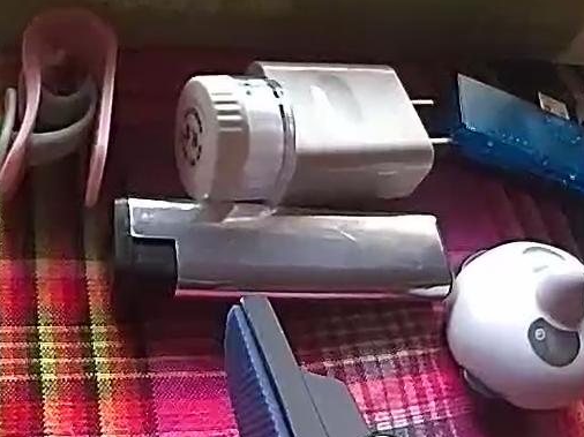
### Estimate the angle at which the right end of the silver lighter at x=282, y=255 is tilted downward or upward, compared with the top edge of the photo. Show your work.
Ends: right x=452, y=256; left x=111, y=249
Result: 1° downward

